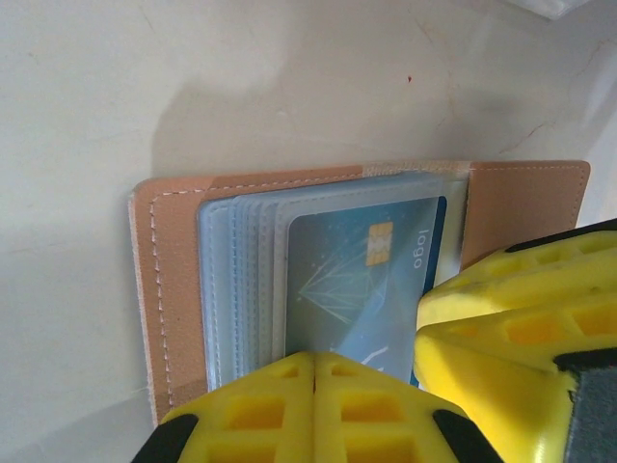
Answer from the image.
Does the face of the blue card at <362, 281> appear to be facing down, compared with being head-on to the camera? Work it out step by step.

Normal (right, down, forward): (0.57, 0.23, -0.79)
Result: yep

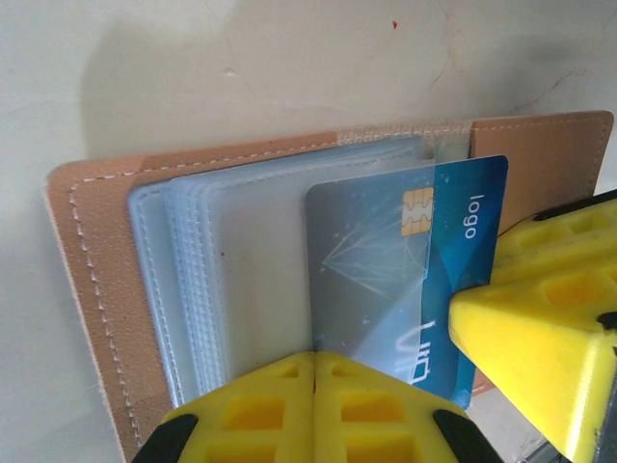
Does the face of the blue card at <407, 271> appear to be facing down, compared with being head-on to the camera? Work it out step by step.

Normal (right, down, forward): (0.37, 0.31, -0.87)
Result: yep

